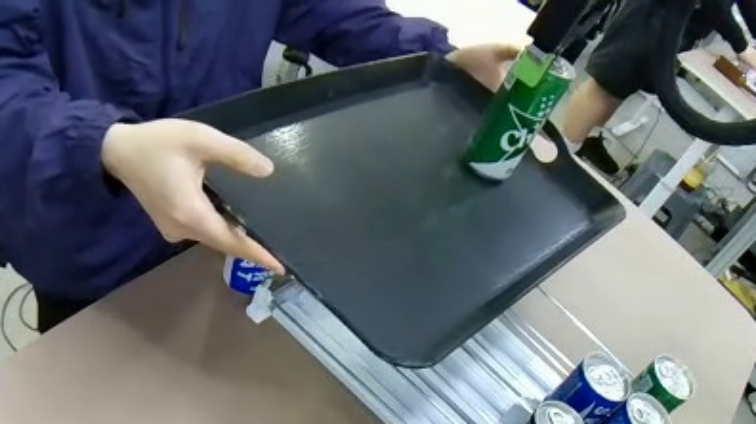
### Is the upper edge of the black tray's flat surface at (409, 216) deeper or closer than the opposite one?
Deeper

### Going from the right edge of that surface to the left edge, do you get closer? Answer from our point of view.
Yes

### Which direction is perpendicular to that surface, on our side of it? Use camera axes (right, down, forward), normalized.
(0.40, -0.67, -0.63)

